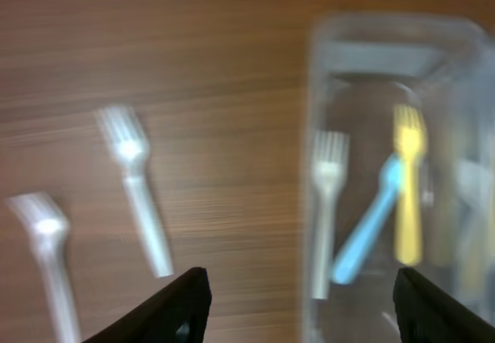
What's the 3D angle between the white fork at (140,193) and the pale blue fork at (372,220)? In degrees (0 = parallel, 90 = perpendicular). 45°.
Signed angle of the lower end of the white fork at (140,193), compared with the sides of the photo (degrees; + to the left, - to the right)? -16
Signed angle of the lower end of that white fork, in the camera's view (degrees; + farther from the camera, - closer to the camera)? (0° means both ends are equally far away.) -7
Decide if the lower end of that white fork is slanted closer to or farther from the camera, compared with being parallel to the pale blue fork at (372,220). Closer.
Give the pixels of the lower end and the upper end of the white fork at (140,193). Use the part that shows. (164,277) and (115,105)
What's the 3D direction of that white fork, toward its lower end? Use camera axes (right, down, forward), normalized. (0.28, 0.95, -0.10)
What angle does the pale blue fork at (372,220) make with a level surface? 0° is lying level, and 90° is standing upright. 0°.
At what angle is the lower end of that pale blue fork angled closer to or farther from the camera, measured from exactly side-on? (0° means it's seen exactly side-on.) 0°.
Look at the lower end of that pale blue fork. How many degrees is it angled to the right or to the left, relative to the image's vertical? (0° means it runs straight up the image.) Left by 28°.
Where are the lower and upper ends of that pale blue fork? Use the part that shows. (338,284) and (404,158)
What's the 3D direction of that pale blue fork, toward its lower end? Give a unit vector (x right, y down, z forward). (-0.47, 0.88, 0.04)
